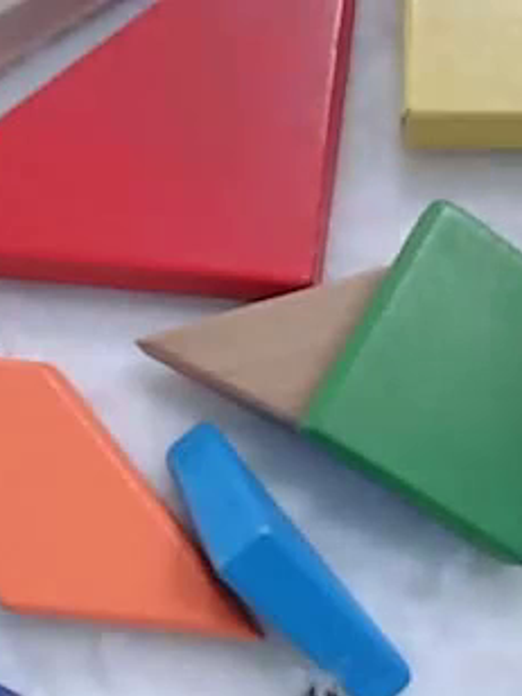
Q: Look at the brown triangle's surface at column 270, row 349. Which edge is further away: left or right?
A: the left edge
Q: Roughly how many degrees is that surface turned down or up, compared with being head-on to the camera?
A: up by 20°
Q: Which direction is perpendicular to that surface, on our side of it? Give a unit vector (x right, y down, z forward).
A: (-0.20, -0.33, -0.92)
